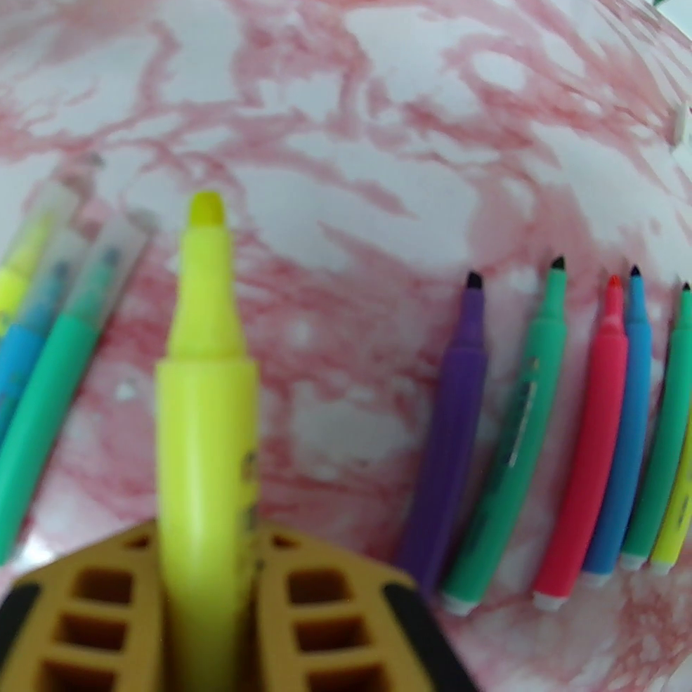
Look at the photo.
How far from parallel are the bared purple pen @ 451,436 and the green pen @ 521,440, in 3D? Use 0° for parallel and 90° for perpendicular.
7 degrees.
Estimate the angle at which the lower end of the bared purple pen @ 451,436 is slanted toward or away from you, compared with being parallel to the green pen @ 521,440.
Away from me by 4 degrees.
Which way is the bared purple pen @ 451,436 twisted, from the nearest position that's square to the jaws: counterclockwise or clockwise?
Clockwise.
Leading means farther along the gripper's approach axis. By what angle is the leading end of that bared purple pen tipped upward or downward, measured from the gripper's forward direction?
Upward by 51 degrees.
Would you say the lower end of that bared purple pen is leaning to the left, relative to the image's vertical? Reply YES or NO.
YES
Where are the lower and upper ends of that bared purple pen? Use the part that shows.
405,594 and 475,271
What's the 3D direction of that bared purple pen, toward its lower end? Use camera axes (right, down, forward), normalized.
[-0.19, 0.96, -0.19]
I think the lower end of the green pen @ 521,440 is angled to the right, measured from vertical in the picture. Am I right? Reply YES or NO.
NO
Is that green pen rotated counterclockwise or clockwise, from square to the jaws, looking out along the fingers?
Clockwise.
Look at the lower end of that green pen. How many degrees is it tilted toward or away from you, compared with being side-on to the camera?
Toward me by 9 degrees.
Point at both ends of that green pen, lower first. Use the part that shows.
451,612 and 555,255
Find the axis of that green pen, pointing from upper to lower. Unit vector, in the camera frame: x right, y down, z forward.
[-0.32, 0.92, -0.22]
